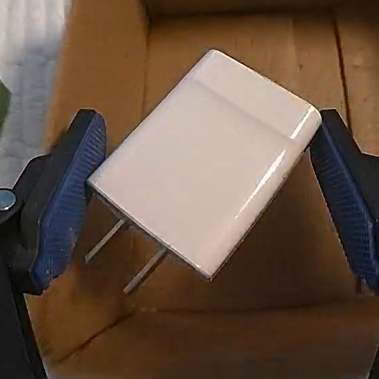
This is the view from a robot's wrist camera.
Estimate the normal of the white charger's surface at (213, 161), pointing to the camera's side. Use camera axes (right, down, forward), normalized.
x=-0.01, y=-0.23, z=-0.97
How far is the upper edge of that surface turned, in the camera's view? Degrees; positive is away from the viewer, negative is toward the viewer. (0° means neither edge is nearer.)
17
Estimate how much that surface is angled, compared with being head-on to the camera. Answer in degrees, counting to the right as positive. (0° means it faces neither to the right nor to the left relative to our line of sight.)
3
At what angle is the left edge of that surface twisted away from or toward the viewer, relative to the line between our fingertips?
toward the viewer by 1°
